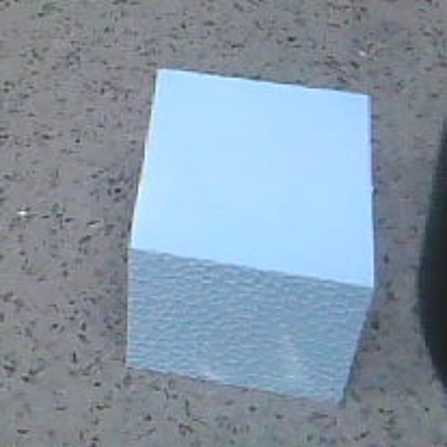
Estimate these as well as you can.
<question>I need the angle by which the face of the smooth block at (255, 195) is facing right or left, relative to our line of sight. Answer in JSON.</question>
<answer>{"direction": "right", "degrees": 7}</answer>
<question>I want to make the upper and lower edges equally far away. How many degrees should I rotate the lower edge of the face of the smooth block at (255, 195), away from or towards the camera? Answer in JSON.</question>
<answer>{"turn": "away", "degrees": 37}</answer>
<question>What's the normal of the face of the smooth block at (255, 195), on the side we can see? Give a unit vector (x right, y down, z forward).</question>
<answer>x=0.08, y=-0.57, z=-0.82</answer>
